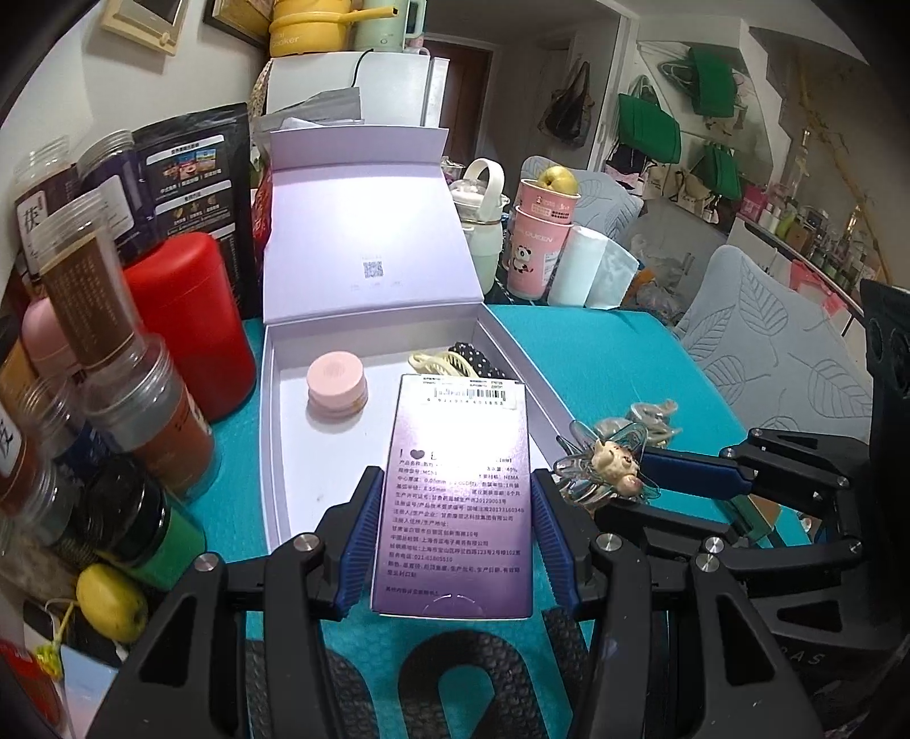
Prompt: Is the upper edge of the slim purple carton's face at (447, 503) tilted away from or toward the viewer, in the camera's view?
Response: away from the viewer

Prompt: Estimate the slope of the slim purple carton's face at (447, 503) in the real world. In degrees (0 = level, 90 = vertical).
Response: 13 deg

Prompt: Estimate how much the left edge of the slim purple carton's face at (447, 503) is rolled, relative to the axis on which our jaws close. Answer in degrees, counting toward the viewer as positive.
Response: 5

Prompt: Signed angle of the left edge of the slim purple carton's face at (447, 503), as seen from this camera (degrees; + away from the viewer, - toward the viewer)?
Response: -5

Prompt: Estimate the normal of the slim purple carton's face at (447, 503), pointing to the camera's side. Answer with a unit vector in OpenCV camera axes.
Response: [0.10, -0.58, -0.81]

